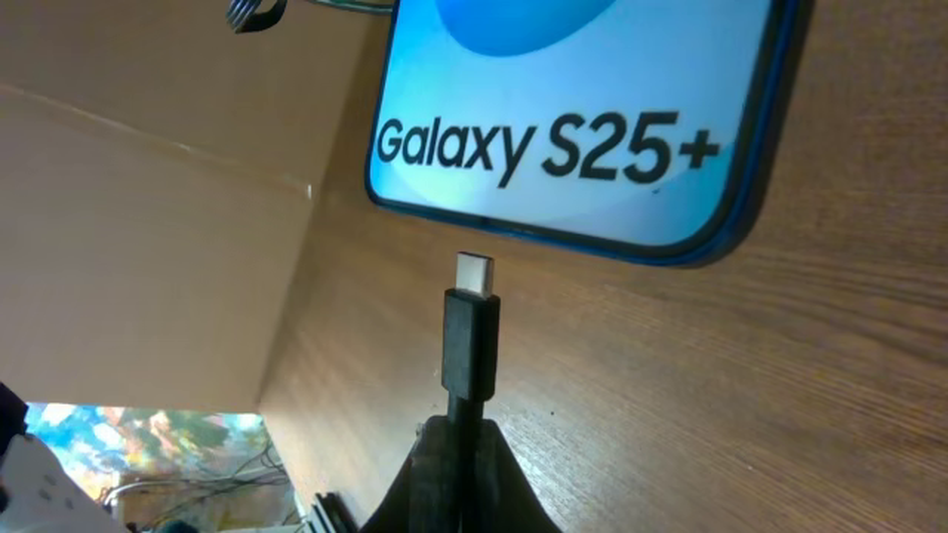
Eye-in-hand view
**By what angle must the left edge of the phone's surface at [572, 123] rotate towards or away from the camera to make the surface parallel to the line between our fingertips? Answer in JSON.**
{"turn": "towards", "degrees": 42}

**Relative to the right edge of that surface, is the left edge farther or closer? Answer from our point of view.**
farther

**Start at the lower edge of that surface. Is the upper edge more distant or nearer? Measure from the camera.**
more distant

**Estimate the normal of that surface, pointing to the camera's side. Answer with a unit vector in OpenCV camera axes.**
[-0.66, -0.10, -0.74]

